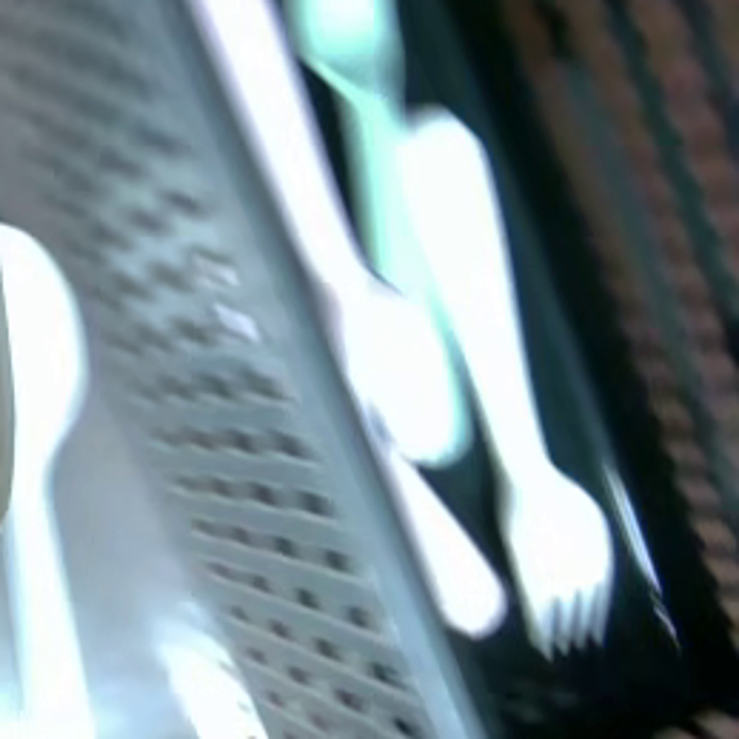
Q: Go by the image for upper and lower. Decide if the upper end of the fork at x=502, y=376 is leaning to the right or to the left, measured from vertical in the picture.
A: Left
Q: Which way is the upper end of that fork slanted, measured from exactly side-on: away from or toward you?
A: Toward
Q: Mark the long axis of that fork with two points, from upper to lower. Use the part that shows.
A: x=419, y=112 and x=587, y=651
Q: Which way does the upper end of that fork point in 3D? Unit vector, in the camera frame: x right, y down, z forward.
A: (-0.29, -0.94, -0.18)
